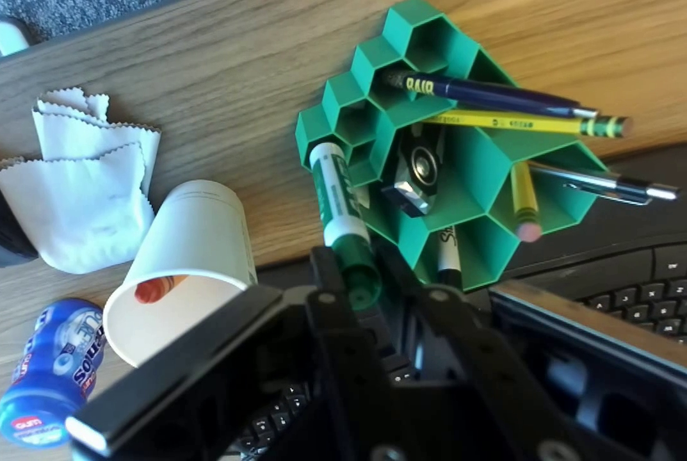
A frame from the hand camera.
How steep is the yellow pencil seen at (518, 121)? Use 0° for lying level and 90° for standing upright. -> 60 degrees
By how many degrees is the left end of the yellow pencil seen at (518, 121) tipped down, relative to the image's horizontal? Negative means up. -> -4
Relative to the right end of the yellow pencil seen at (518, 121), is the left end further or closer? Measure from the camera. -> Further
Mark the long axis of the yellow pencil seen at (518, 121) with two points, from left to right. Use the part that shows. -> (423, 115) and (631, 129)
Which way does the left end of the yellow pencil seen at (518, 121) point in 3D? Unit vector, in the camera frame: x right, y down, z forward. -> (-0.54, -0.26, 0.80)
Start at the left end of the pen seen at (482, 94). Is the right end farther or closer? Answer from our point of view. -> Closer
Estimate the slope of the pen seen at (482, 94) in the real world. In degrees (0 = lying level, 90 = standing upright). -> 58 degrees
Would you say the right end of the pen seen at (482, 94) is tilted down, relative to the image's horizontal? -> Yep
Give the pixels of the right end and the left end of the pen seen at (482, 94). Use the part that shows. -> (596, 116) and (382, 74)
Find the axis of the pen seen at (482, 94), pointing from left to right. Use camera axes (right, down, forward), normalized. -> (0.64, 0.39, -0.66)
